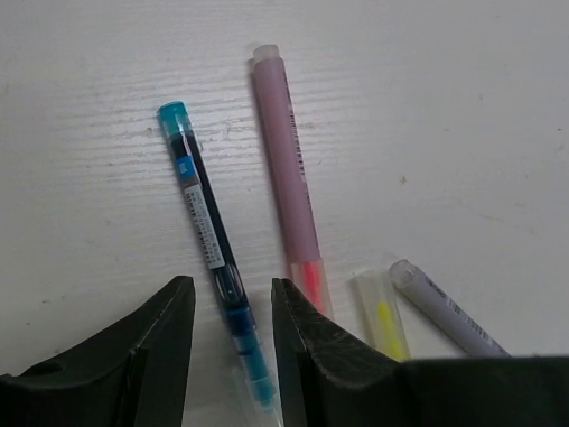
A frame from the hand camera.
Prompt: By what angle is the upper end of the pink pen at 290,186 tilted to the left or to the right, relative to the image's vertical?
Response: Left by 11°

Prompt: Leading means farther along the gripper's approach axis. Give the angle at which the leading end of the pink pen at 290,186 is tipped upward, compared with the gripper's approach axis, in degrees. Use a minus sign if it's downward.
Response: 42

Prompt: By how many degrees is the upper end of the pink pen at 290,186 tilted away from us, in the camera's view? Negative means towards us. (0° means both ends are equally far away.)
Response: 3

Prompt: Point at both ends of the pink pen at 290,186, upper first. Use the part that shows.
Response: 264,45 and 316,320

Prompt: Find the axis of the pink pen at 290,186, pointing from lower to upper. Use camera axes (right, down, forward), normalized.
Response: (-0.19, -0.98, -0.01)

